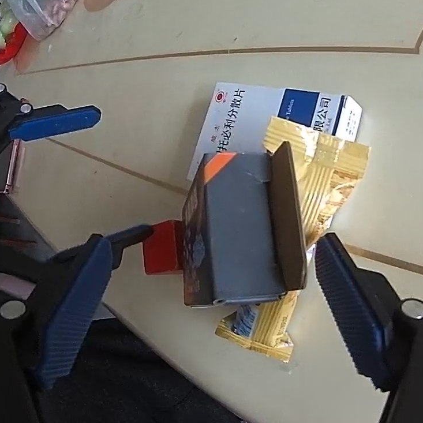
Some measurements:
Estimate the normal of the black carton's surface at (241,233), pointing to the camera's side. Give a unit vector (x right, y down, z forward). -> x=0.06, y=-0.26, z=-0.96
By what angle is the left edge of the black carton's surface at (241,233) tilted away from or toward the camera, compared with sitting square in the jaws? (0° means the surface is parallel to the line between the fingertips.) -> 3 deg toward
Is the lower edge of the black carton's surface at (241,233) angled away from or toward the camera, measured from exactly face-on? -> Toward
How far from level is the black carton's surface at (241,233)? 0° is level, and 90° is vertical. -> 45 deg
